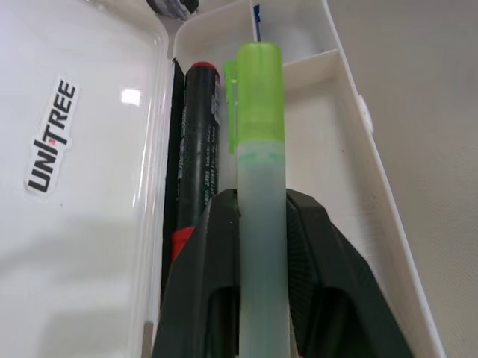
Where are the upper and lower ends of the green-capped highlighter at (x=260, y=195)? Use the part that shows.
(x=254, y=42) and (x=266, y=357)
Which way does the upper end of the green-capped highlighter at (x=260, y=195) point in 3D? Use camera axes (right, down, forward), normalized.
(-0.02, -0.96, 0.28)
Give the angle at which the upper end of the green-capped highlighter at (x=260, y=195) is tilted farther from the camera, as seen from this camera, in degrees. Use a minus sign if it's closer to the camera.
16
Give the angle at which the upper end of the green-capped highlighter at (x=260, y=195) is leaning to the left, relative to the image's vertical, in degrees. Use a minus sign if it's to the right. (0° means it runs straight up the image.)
2
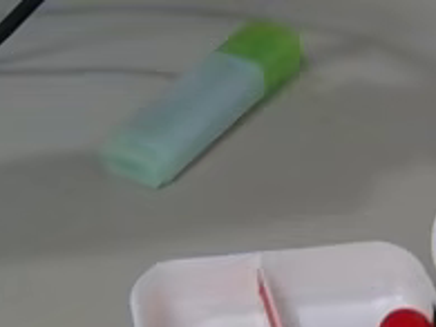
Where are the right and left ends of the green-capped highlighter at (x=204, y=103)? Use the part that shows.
(x=292, y=27) and (x=117, y=179)
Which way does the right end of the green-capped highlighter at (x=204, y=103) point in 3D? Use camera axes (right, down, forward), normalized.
(0.55, -0.51, 0.66)
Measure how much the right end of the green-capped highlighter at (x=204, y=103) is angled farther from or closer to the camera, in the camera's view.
44 deg farther
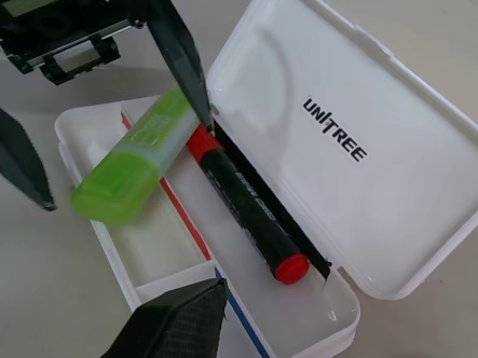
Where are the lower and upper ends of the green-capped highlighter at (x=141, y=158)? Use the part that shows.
(x=93, y=223) and (x=187, y=95)
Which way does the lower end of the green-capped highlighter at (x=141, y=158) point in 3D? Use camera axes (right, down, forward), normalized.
(-0.32, 0.65, -0.68)
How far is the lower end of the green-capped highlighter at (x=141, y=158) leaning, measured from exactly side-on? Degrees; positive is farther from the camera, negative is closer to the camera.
-40
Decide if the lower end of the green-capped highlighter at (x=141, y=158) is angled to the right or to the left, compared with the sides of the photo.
Left
